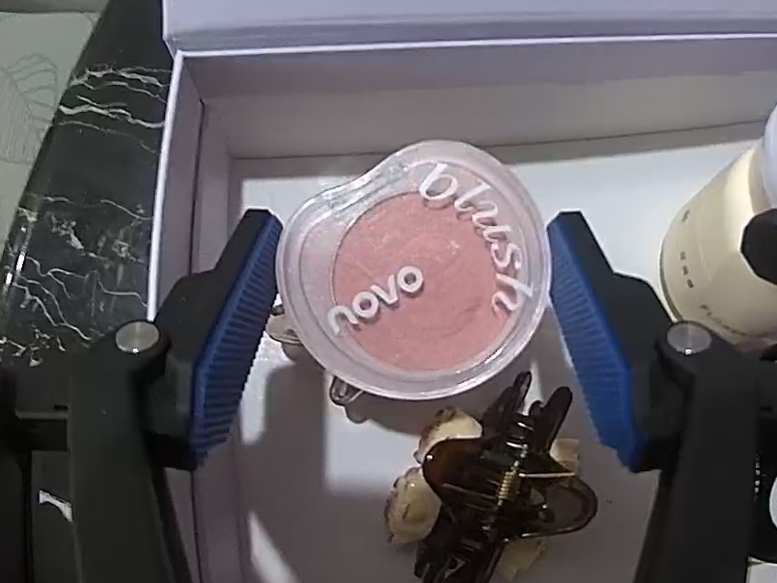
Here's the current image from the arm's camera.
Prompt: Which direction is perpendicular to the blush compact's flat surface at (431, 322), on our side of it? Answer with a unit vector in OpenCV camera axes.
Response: x=0.03, y=-0.12, z=-0.99

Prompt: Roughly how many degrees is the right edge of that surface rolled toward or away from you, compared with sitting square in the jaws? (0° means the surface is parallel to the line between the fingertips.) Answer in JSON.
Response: {"direction": "away", "degrees": 3}

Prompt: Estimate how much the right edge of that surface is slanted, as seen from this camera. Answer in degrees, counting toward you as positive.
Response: -6

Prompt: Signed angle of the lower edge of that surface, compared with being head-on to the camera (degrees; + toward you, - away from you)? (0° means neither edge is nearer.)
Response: 4

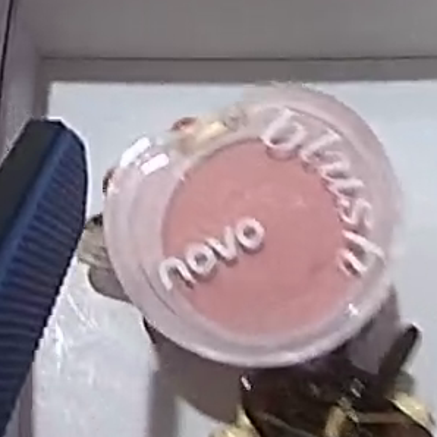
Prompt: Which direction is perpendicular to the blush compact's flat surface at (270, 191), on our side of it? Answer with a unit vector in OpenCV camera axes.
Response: x=0.07, y=-0.07, z=-1.00

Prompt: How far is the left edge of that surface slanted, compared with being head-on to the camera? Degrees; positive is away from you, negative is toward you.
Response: -7

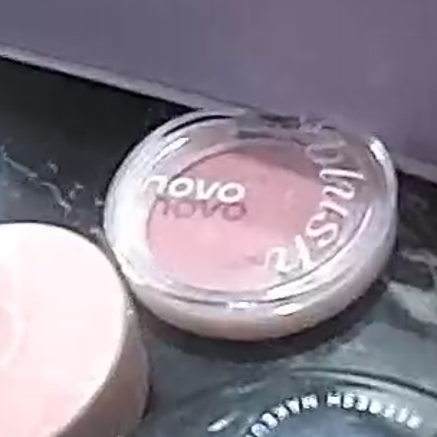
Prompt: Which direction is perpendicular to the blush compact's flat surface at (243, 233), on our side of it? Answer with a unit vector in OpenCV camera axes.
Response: x=-0.21, y=-0.65, z=-0.73

